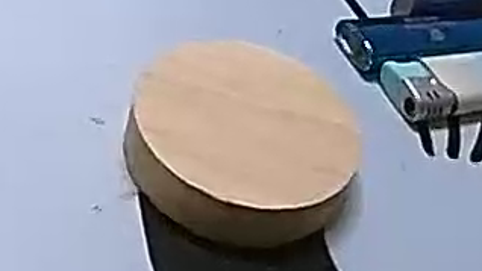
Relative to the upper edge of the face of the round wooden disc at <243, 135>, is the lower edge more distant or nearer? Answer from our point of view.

Nearer.

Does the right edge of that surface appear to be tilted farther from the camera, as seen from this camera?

Yes.

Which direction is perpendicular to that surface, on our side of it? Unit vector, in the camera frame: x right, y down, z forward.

(0.26, -0.68, -0.69)

